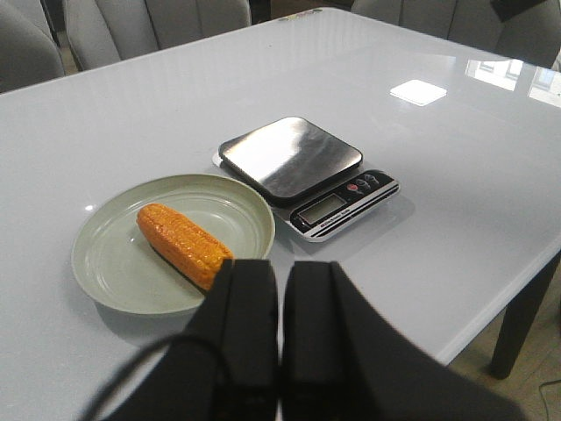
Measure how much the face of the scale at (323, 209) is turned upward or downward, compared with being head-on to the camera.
Up by 45°
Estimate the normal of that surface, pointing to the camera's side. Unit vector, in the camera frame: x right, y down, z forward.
(0.03, -0.70, -0.71)
